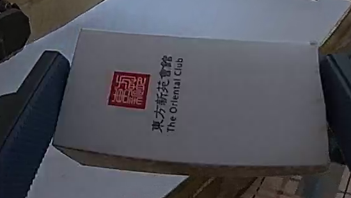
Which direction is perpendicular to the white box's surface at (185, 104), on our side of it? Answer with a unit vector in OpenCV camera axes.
(-0.08, -0.37, -0.92)
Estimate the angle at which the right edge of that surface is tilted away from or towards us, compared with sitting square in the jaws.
3 deg towards
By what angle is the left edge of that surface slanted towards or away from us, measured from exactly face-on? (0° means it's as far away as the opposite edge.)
4 deg away
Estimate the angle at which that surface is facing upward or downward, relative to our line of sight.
21 deg up
